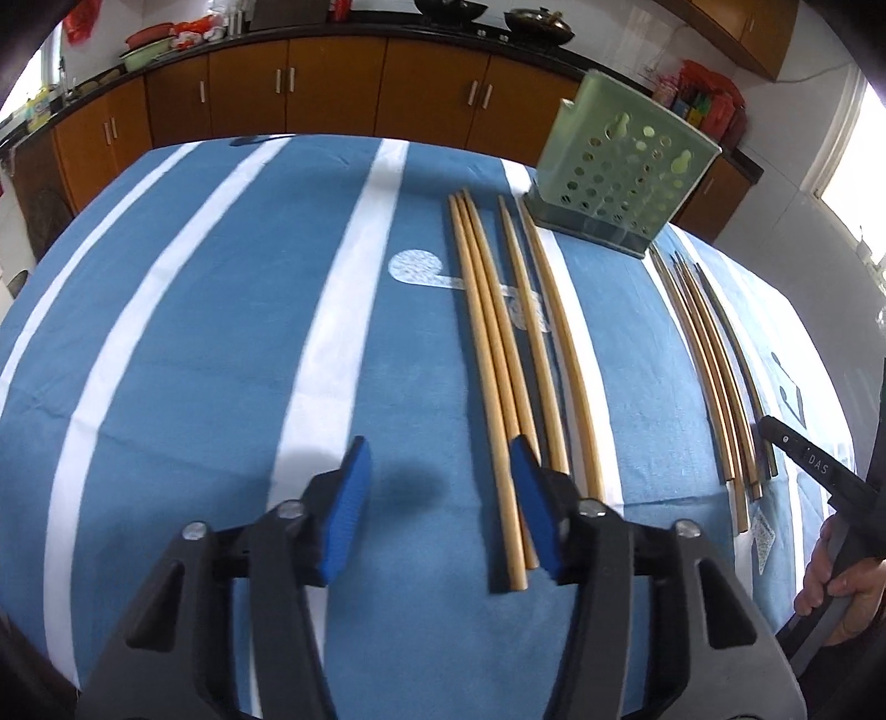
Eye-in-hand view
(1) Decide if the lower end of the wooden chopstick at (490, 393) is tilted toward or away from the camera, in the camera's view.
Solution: Toward
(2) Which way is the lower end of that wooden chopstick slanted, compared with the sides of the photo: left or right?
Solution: Right
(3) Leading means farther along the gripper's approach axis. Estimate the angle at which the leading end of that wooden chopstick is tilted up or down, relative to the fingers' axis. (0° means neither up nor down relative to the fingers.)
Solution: 41 degrees up
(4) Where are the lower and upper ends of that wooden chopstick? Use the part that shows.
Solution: (518, 590) and (452, 196)
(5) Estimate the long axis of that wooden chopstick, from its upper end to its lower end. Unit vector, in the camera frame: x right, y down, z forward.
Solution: [0.08, 0.83, -0.55]
